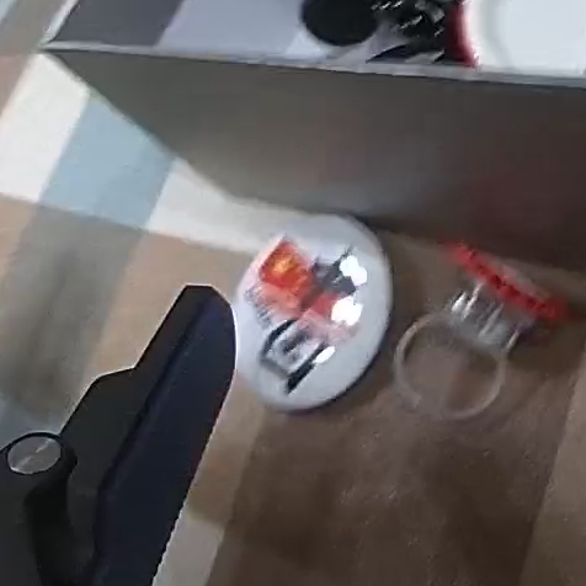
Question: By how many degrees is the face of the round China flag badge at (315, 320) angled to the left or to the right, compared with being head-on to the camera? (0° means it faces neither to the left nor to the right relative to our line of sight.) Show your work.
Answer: Normal (right, down, forward): x=-0.65, y=-0.28, z=-0.71
Result: 41 deg to the left

